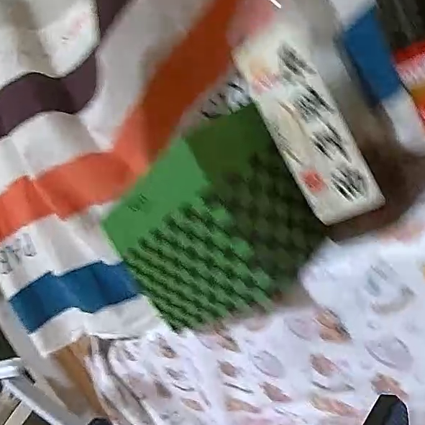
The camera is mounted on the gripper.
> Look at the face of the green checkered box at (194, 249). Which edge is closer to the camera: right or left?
Right
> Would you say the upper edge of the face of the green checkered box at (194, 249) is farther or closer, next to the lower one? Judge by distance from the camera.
Closer
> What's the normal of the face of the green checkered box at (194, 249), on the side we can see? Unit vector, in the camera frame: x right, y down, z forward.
x=-0.61, y=0.49, z=-0.63
